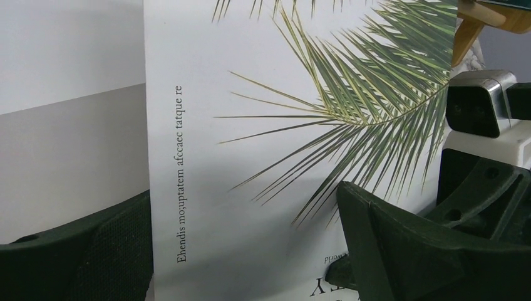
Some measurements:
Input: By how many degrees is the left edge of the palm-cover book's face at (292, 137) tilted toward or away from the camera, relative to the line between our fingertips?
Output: 22° toward the camera.
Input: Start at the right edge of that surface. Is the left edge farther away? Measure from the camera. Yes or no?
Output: No.
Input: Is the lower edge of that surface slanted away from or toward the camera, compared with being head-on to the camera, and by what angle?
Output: 4° away from the camera.
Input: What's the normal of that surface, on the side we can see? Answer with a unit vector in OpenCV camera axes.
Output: [0.37, 0.10, -0.92]
